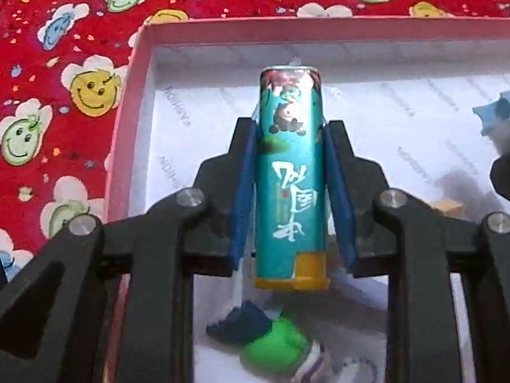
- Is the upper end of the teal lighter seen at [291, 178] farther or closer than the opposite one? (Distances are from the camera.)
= Farther
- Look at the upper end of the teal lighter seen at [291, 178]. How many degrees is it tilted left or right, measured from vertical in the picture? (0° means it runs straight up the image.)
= 0°
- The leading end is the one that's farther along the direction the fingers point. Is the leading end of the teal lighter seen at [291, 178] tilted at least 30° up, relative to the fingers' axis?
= Yes
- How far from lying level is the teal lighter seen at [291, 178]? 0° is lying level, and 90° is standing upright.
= 9°
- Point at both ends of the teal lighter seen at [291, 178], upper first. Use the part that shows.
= [290, 66] and [291, 289]
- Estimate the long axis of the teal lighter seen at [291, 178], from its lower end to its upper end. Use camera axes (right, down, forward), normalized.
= x=0.03, y=-0.98, z=0.18
